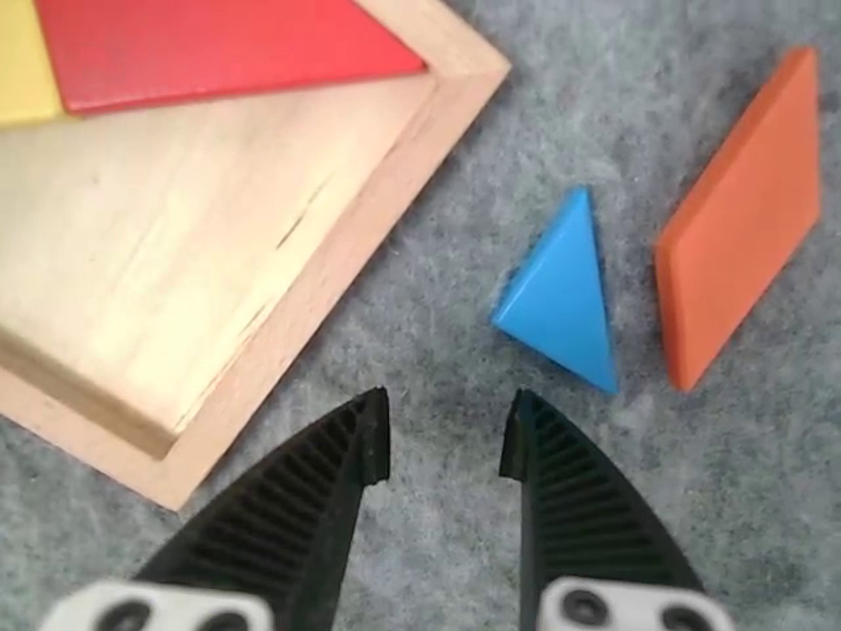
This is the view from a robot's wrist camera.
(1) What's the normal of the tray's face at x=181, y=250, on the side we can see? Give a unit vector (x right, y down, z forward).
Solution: x=0.05, y=0.27, z=-0.96
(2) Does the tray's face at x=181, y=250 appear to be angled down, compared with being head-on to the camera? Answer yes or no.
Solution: Yes
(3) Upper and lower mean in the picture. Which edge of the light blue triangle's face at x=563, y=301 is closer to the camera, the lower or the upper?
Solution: Upper
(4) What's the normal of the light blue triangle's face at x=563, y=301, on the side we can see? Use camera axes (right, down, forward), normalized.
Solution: x=0.04, y=0.27, z=-0.96
